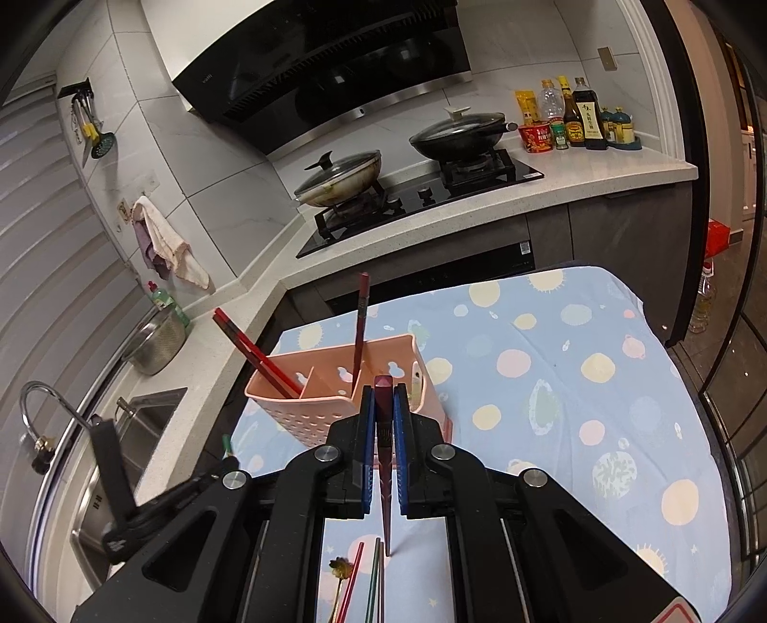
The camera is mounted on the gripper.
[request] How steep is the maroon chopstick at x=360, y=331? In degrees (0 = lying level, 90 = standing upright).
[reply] 59 degrees
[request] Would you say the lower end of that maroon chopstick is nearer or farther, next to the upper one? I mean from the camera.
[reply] Farther
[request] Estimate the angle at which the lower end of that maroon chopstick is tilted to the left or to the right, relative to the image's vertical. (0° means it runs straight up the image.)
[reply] 6 degrees left
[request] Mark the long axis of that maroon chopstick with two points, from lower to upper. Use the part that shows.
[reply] x=354, y=391 and x=366, y=272
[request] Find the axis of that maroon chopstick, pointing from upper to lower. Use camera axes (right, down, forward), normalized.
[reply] [-0.12, 0.88, 0.46]
